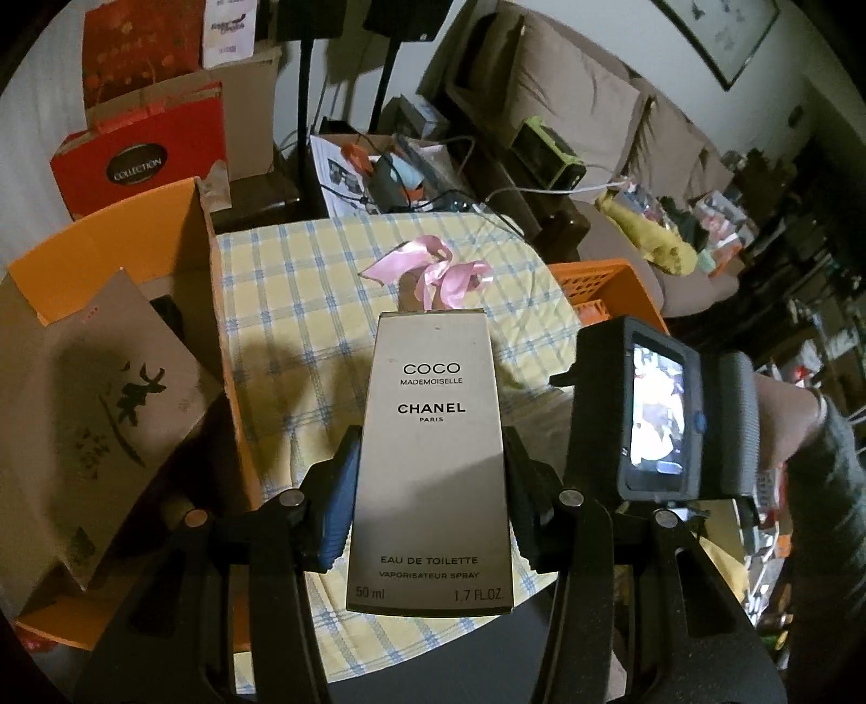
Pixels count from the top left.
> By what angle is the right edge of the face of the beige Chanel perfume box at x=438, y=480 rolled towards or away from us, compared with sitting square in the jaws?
4 degrees towards.
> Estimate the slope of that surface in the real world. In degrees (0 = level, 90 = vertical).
22 degrees.
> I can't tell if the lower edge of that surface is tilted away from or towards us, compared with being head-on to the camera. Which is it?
Towards.
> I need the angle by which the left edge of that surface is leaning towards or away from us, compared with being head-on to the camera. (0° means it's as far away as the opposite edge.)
2 degrees away.
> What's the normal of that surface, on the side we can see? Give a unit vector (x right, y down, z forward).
(-0.04, -0.59, -0.81)
